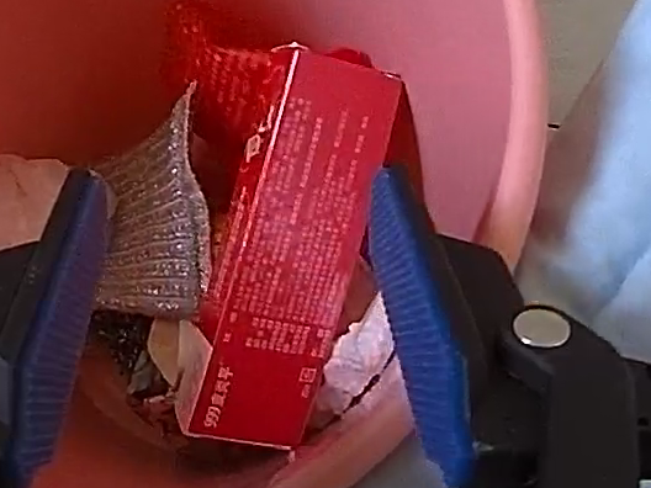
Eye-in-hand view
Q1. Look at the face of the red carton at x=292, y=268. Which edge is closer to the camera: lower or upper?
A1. upper

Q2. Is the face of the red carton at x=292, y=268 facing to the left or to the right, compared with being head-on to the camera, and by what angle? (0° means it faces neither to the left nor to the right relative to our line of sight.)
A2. 13° right

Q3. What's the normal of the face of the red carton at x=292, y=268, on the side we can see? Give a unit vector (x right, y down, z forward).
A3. [0.26, 0.18, -0.95]

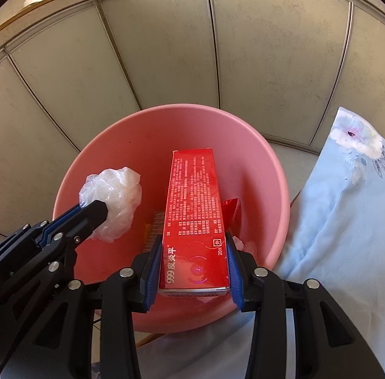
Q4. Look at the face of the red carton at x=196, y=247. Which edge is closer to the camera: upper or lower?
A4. lower

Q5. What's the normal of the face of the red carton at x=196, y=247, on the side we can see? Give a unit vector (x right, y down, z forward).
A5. [-0.12, -0.64, -0.76]

